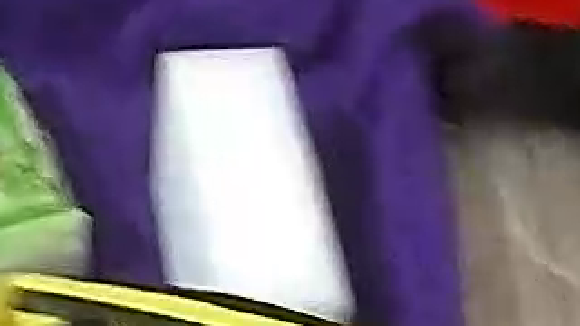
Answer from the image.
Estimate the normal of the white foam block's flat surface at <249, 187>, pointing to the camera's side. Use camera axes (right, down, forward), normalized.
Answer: (0.12, -0.68, -0.72)
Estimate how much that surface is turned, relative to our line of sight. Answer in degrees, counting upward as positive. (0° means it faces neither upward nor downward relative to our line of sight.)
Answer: 42
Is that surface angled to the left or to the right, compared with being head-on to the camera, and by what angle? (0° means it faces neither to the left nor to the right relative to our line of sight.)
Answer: 7 degrees right
